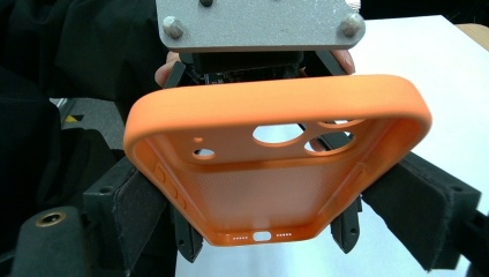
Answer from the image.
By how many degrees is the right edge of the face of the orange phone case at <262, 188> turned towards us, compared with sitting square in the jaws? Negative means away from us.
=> -3
